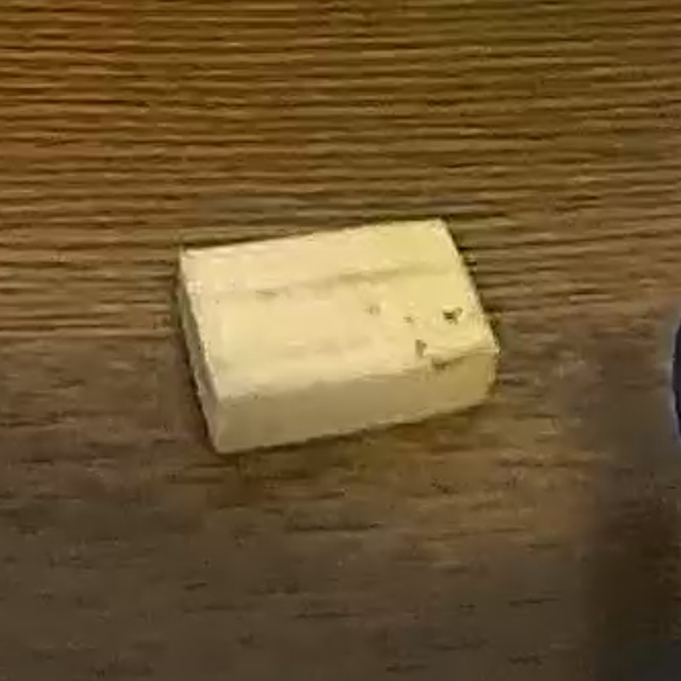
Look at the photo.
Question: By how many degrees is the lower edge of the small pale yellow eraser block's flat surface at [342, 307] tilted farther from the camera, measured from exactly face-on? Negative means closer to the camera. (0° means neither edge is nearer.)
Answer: -38

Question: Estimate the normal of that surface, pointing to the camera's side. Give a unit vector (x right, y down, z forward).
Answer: (0.09, -0.60, -0.79)

